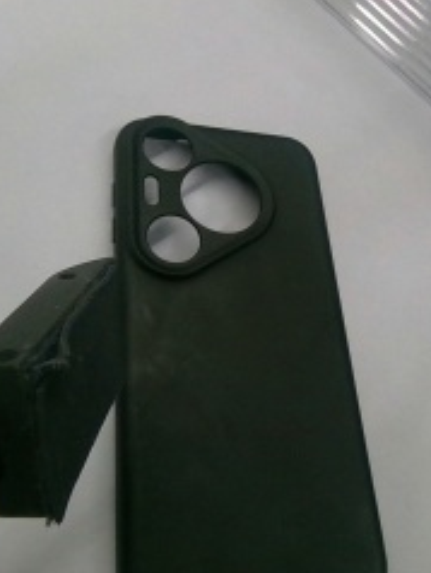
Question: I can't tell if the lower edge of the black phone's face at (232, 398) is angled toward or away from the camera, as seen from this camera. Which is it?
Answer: Toward the camera.

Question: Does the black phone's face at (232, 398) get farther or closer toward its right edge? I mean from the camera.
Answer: Farther.

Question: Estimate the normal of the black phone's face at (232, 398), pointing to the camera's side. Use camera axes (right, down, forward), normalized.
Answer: [0.24, -0.38, -0.89]

